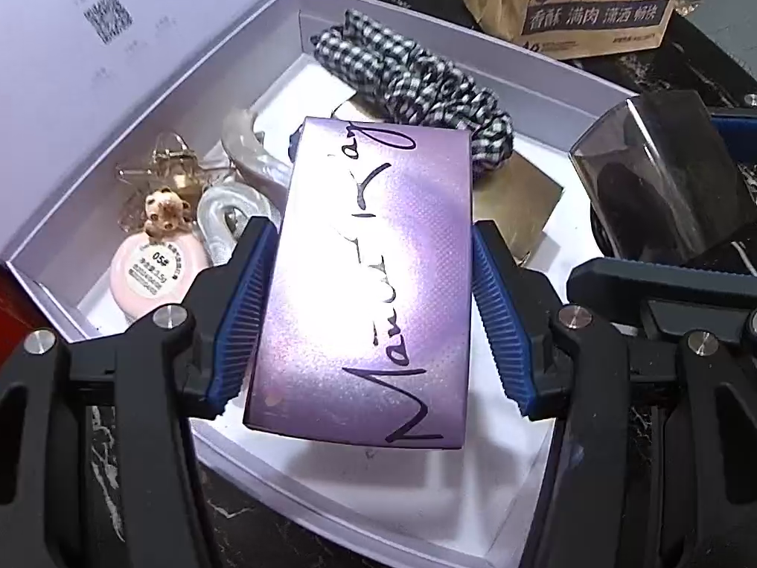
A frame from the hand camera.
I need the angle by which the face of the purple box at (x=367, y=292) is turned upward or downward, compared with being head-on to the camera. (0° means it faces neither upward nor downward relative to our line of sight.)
Up by 15°
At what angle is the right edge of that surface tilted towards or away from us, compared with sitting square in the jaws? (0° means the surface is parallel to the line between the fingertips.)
Away by 1°
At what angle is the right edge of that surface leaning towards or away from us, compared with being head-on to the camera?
Away by 2°
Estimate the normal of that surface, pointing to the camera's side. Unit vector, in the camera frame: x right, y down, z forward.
x=0.06, y=-0.28, z=-0.96
